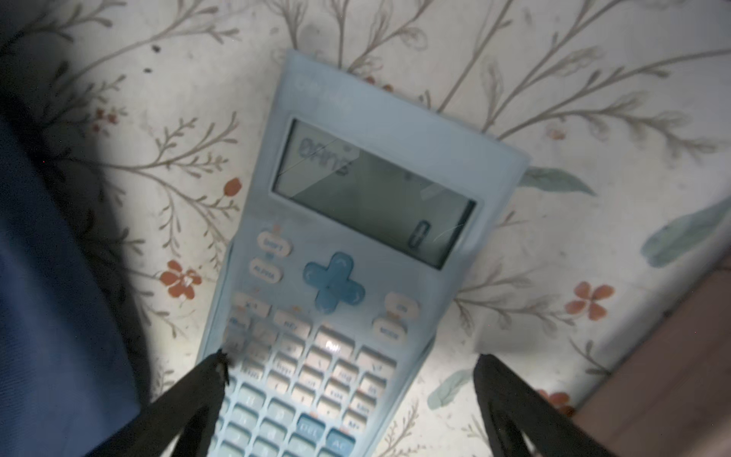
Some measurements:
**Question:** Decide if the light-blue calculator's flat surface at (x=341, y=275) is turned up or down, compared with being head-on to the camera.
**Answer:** Down.

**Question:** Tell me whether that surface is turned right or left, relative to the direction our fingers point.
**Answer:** Left.

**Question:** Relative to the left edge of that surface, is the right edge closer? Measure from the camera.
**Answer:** Yes.

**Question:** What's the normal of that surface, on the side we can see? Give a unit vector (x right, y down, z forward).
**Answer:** x=-0.08, y=0.22, z=-0.97

